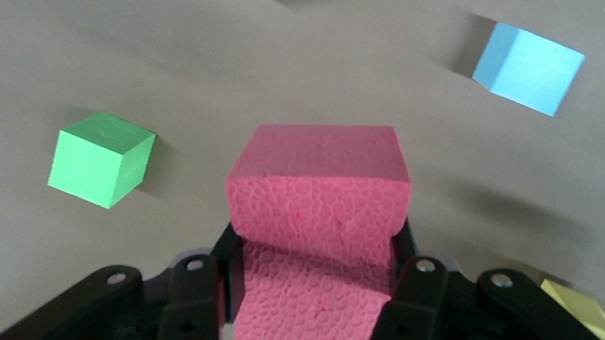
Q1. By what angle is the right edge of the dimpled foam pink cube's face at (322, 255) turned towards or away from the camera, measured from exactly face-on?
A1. Towards the camera by 2 degrees.

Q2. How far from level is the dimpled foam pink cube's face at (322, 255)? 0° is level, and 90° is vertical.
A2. 3 degrees.

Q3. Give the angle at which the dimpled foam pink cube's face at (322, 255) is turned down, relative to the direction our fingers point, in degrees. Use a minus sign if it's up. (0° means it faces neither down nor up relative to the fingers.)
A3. 7

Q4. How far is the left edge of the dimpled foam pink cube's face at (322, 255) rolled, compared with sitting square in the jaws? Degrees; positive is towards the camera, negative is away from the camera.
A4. 1

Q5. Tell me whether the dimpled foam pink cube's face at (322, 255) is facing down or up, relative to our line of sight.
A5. Down.

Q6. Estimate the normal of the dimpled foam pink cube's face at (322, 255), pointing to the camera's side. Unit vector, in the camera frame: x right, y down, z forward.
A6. x=-0.08, y=0.39, z=-0.92

